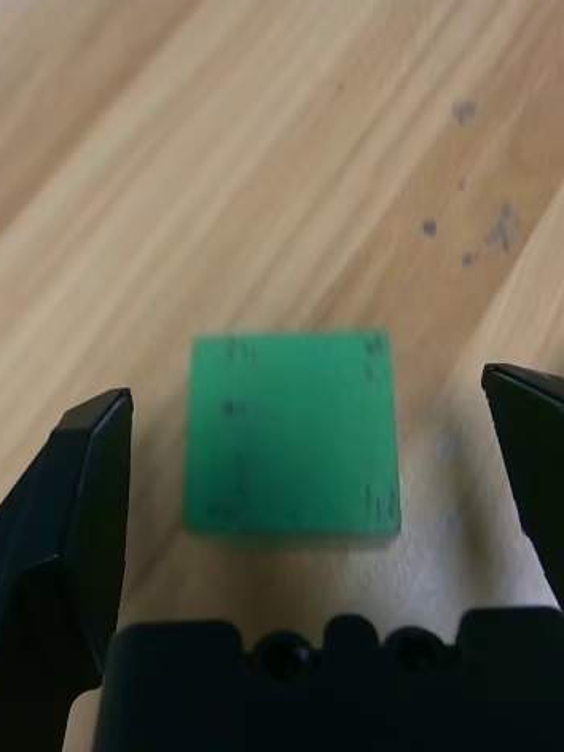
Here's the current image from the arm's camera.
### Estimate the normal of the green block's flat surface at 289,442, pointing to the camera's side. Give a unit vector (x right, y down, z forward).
(-0.07, -0.33, -0.94)

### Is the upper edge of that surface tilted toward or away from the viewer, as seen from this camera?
away from the viewer

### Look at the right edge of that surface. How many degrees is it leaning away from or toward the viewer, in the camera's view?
toward the viewer by 3°

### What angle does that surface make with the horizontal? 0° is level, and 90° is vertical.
2°

